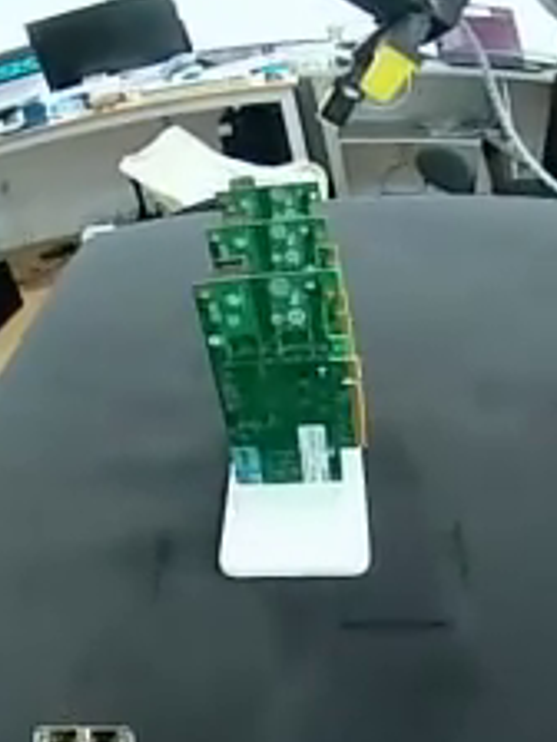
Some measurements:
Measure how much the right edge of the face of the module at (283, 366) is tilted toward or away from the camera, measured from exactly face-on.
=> 0 degrees
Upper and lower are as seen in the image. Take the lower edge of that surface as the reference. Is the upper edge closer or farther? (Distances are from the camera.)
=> Closer
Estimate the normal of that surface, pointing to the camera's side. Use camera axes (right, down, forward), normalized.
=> (-0.01, 0.49, -0.87)
